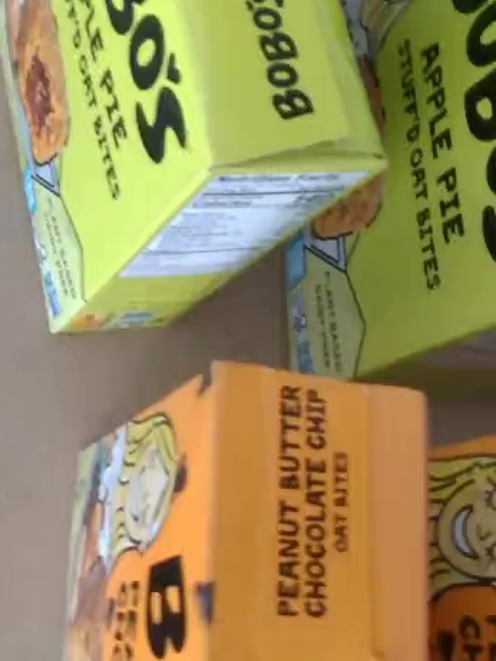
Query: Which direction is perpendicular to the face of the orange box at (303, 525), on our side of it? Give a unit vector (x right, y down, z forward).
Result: [0.36, -0.29, -0.89]
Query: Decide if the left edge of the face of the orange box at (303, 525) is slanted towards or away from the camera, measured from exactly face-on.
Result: Towards the camera.
